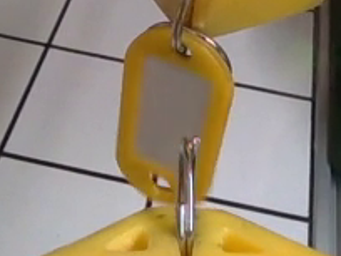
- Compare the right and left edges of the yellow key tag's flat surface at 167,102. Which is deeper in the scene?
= left
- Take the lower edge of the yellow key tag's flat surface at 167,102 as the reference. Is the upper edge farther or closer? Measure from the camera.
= closer
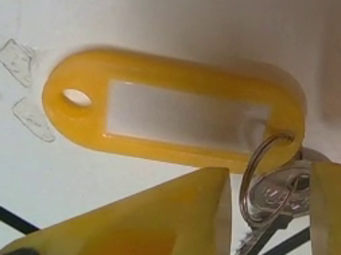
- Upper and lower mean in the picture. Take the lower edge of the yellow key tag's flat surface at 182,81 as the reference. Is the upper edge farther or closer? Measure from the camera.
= closer
